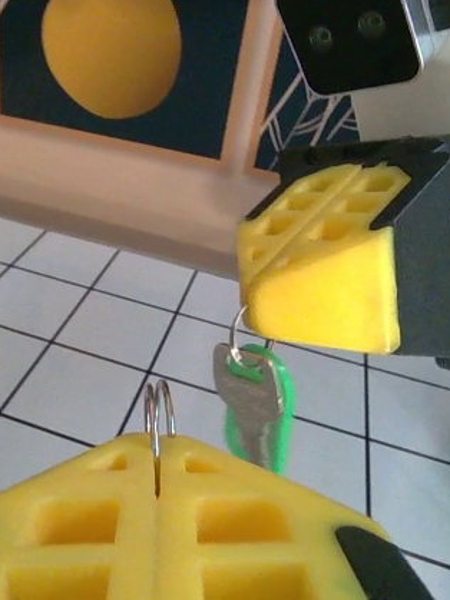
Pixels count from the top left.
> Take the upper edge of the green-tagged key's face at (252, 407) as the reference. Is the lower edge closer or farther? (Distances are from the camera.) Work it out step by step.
Normal (right, down, forward): x=-0.60, y=0.39, z=-0.70
Result: Farther
